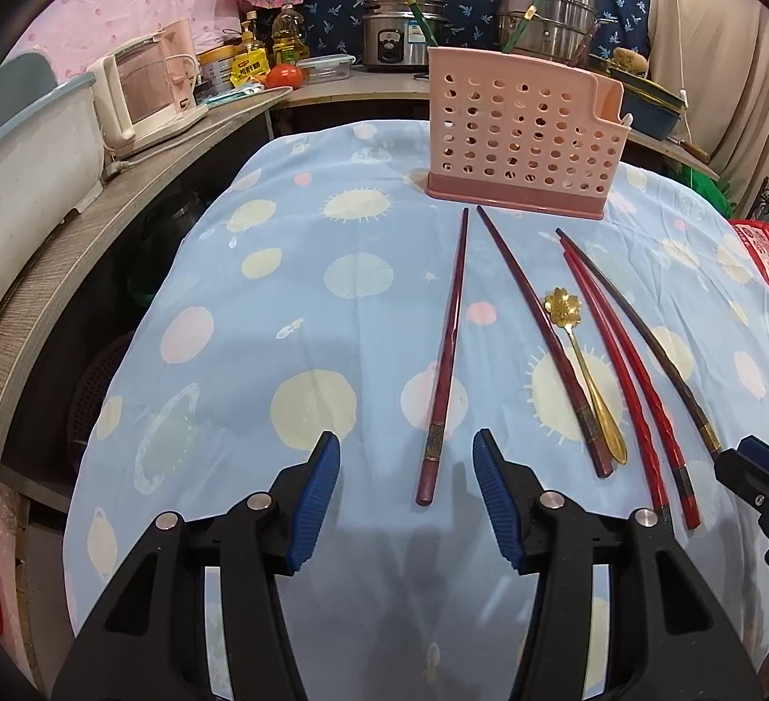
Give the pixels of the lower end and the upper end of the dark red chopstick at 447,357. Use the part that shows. 422,505 and 465,207
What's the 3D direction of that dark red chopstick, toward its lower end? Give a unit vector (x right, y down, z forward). (-0.22, 0.80, -0.55)
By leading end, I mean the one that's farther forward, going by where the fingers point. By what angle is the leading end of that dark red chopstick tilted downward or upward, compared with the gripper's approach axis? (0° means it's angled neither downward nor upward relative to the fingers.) 40 degrees upward
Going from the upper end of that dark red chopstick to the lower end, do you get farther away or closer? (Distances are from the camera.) closer
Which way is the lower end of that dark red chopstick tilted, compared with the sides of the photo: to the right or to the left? to the left
